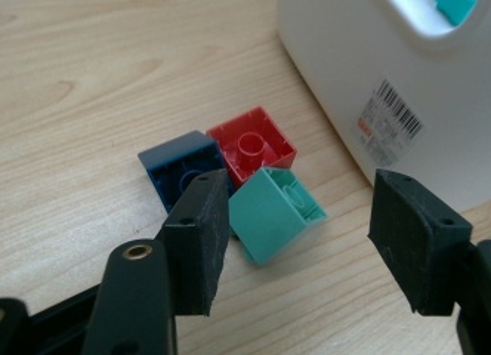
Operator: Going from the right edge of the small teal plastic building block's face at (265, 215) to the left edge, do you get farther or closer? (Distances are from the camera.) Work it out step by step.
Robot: Normal (right, down, forward): x=-0.52, y=0.00, z=-0.85
Result: farther
